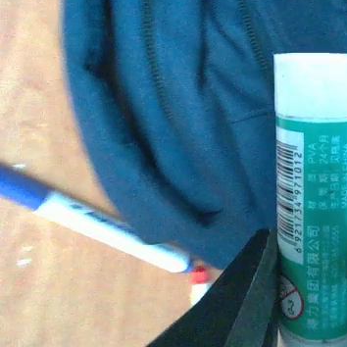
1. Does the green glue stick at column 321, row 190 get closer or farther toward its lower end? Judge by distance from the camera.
farther
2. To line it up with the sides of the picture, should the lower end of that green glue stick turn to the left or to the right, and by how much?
0°
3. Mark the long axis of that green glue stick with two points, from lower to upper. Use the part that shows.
column 322, row 346 and column 320, row 54
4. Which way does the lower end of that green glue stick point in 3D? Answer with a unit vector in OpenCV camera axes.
x=0.09, y=0.95, z=0.29
